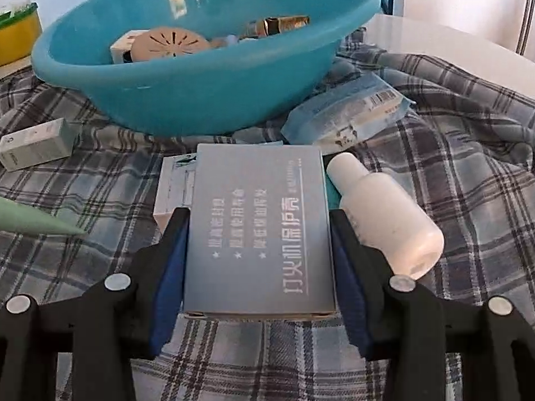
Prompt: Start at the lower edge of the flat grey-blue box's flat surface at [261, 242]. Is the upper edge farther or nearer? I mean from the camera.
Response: farther

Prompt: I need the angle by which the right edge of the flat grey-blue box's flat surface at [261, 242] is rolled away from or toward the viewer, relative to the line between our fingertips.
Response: toward by 1 degree

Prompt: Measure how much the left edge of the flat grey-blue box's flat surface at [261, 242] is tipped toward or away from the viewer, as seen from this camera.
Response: toward by 1 degree

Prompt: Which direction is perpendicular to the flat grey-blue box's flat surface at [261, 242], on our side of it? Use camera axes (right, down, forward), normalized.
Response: (0.02, -0.43, -0.90)

